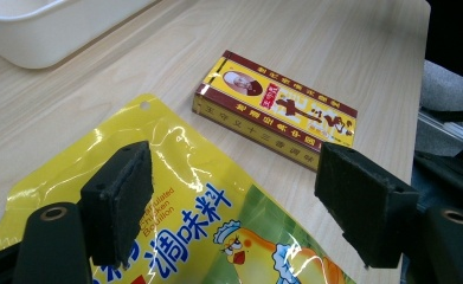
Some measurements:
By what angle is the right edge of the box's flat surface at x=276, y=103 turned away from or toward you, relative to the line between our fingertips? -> Away from me by 9 deg
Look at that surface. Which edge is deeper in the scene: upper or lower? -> The upper edge
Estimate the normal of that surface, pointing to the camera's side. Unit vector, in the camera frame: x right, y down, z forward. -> (0.22, -0.52, -0.82)
